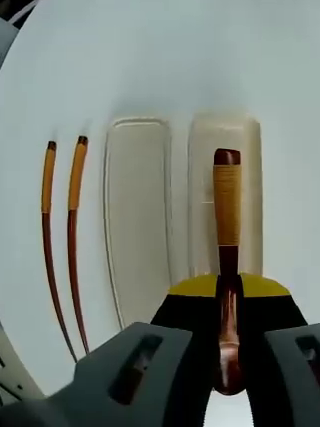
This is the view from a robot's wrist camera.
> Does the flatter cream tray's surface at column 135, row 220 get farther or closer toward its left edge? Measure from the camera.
Farther
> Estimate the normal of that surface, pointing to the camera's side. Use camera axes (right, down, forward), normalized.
(-0.14, 0.03, -0.99)
